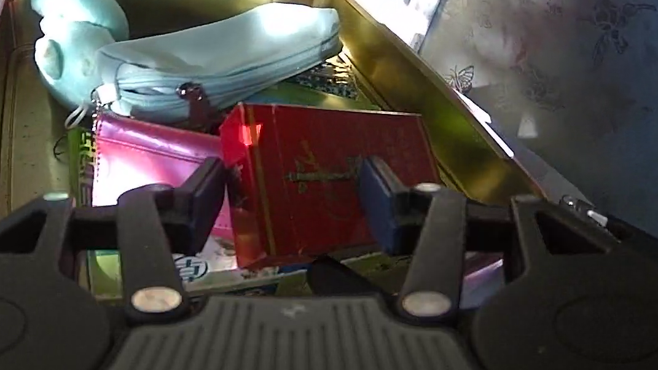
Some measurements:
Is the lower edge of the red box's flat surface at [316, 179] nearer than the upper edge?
Yes
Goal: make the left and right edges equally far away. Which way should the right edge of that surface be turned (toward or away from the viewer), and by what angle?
Turn it 33° toward the viewer
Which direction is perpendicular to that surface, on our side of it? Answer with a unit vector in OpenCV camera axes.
[0.54, -0.25, -0.80]
